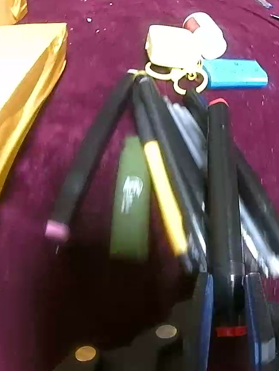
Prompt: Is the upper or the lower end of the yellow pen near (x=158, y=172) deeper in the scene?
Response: upper

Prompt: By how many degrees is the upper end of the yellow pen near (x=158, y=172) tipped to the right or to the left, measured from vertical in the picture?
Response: left by 17 deg

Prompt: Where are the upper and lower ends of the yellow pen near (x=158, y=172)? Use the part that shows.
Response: (x=135, y=91) and (x=185, y=254)

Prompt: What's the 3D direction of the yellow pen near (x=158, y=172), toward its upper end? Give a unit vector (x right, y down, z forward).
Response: x=-0.26, y=-0.89, z=0.39

